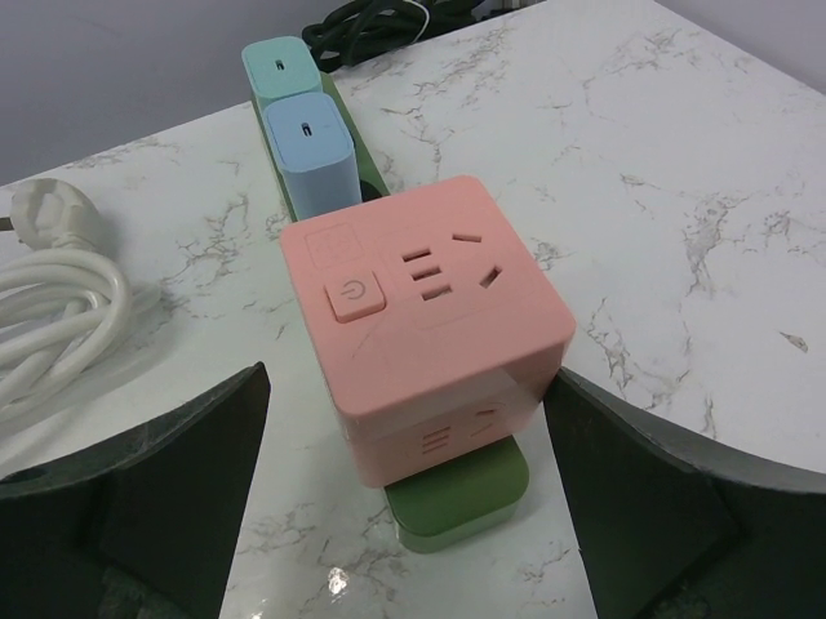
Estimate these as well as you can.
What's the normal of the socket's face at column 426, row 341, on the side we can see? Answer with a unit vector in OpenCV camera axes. (0.02, -0.54, -0.84)
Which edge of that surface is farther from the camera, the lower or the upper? upper
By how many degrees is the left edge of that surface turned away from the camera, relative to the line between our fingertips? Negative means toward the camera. -1
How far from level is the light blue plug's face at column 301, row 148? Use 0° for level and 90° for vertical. 3°
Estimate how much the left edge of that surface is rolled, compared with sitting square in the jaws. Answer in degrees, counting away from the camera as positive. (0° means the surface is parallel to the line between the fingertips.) 1
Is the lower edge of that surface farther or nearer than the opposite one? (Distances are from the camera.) nearer
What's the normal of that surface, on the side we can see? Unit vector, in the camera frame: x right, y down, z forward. (-0.01, -0.51, -0.86)
